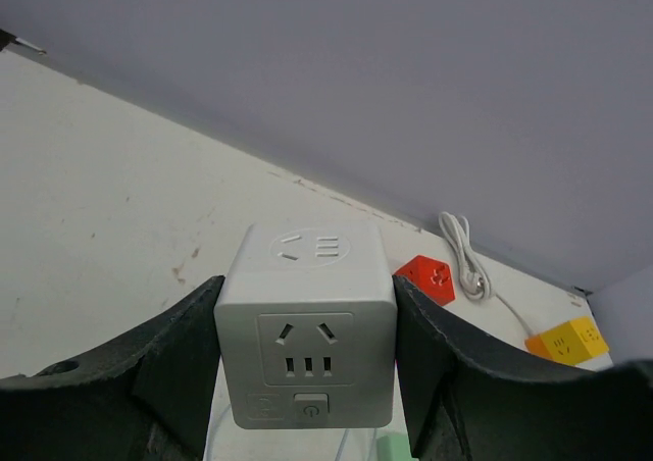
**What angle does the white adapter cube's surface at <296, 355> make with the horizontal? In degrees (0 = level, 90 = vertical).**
64°

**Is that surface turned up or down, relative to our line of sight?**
down

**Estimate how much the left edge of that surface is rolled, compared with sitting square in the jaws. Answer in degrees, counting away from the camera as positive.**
0

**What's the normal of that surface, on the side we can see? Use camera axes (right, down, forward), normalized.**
x=0.01, y=0.36, z=-0.93

